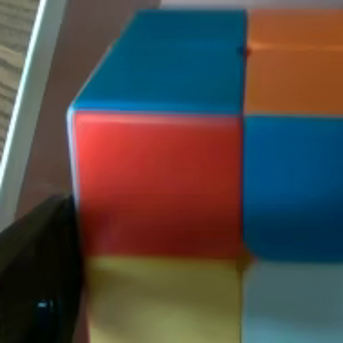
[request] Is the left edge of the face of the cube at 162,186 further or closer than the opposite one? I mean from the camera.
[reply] further
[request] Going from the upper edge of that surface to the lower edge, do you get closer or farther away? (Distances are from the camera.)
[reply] farther away
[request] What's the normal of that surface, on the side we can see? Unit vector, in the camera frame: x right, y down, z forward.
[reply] (-0.11, 0.54, -0.83)
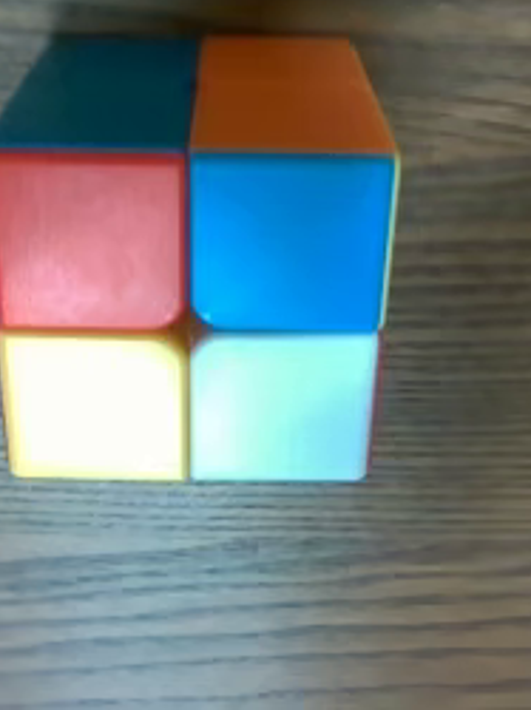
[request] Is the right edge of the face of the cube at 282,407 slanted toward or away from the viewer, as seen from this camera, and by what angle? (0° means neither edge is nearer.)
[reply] away by 4°
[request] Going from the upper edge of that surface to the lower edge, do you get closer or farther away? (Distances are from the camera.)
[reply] farther away
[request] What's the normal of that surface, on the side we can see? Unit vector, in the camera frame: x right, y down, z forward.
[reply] (0.03, 0.57, -0.82)
